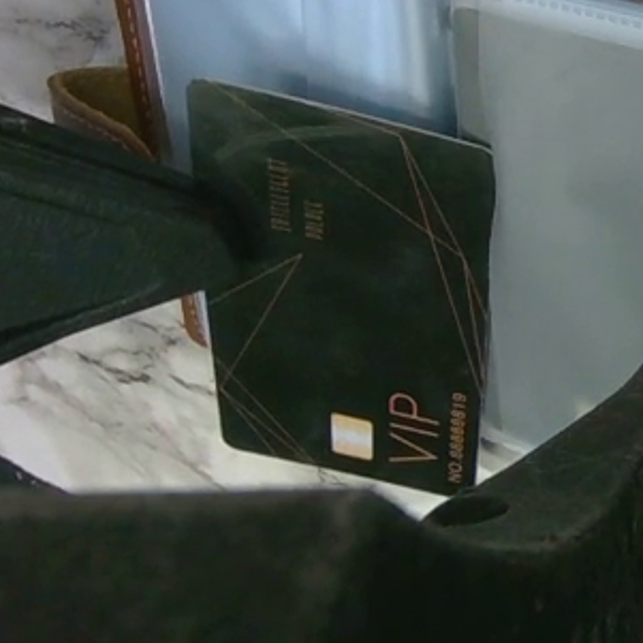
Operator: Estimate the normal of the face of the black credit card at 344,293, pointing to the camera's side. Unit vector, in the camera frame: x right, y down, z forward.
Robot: [-0.51, 0.49, -0.70]
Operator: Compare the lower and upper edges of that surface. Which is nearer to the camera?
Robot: the upper edge
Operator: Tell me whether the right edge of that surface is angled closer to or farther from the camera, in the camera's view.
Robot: closer to the camera
